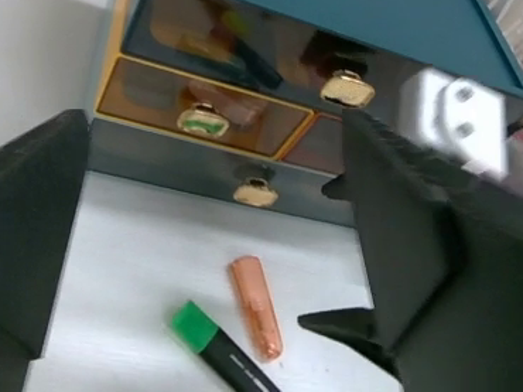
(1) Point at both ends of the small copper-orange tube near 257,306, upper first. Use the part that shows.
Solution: 242,257 and 273,359
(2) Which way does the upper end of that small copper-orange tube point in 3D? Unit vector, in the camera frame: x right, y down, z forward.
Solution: x=-0.31, y=-0.90, z=0.32
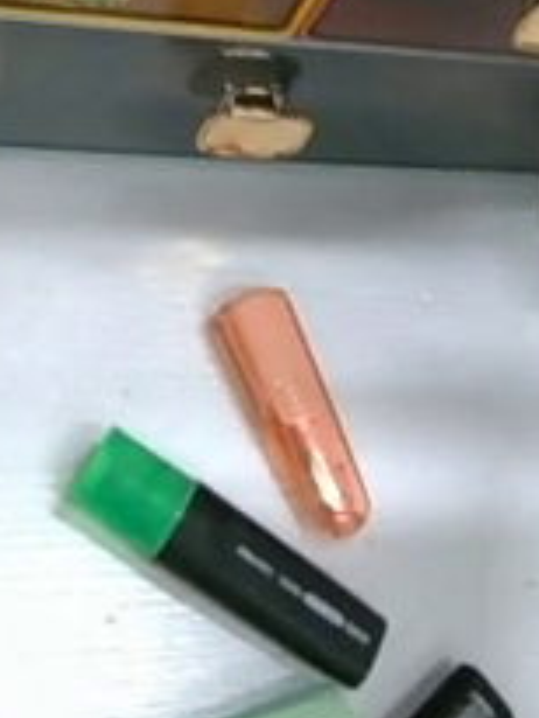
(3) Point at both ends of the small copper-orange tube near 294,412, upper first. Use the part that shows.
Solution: 243,293 and 346,536
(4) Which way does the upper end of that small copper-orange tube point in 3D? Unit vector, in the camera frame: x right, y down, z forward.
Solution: x=-0.40, y=-0.90, z=0.19
